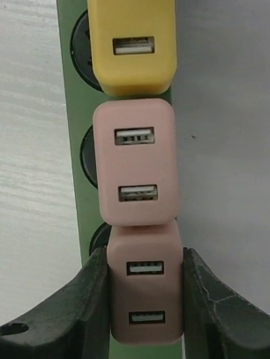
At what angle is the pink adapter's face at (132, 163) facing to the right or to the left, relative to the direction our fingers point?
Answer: Right by 1°.
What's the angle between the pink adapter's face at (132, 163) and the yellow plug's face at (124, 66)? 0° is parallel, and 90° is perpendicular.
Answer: 3°.
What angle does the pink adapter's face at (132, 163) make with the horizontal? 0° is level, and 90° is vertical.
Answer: 1°.
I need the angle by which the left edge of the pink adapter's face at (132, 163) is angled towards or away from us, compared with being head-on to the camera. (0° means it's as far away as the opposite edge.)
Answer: Away by 2°.
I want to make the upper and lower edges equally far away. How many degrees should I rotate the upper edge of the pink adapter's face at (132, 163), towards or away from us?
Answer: Turn it away from us by 4°.
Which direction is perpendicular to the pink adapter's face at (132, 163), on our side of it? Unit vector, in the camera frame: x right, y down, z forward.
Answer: (-0.04, 0.11, -0.99)
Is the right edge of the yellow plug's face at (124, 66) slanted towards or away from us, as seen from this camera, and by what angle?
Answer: Towards by 1°.
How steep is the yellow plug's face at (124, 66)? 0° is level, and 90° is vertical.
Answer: 2°.
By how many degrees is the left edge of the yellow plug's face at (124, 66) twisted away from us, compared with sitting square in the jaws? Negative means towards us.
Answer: -2
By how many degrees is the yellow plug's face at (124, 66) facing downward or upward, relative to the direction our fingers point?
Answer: Up by 38°.
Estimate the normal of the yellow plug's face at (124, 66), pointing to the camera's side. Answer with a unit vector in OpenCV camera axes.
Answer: (0.00, 0.14, -0.99)
